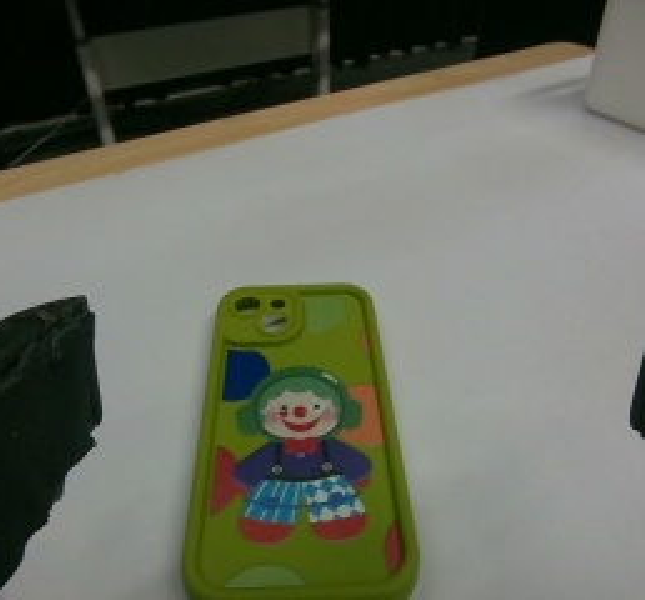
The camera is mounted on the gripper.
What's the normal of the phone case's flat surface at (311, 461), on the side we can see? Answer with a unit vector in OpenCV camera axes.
[0.00, -0.76, -0.65]
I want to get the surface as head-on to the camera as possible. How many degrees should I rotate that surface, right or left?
turn it 1° right
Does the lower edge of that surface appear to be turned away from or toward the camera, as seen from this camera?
toward the camera
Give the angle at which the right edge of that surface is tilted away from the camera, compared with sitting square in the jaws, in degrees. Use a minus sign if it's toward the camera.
-1
